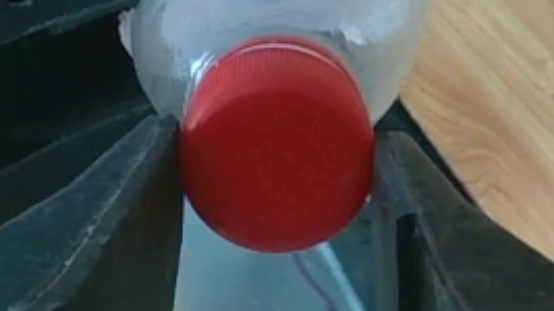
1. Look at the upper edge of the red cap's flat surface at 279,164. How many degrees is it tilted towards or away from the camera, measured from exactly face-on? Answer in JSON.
{"direction": "towards", "degrees": 22}
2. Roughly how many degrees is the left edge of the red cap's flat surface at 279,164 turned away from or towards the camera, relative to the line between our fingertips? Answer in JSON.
{"direction": "towards", "degrees": 3}
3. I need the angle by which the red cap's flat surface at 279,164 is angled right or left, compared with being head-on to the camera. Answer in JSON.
{"direction": "none", "degrees": 0}
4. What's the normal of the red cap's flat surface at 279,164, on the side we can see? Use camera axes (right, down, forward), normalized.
[-0.01, 0.36, -0.93]
